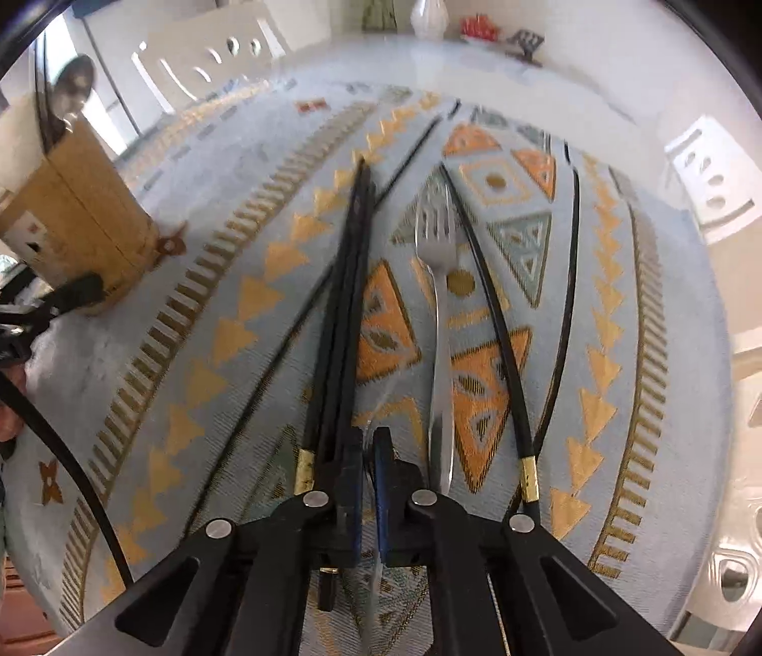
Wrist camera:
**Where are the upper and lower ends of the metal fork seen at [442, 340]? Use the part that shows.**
[431, 188] and [439, 494]

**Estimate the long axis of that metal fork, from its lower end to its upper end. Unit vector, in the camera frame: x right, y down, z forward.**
[0.05, -0.90, 0.43]

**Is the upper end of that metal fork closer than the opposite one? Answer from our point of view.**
no

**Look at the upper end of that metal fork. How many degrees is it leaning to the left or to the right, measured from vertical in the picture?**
left by 1 deg

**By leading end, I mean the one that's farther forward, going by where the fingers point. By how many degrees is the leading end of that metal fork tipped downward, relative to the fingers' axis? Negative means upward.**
-55

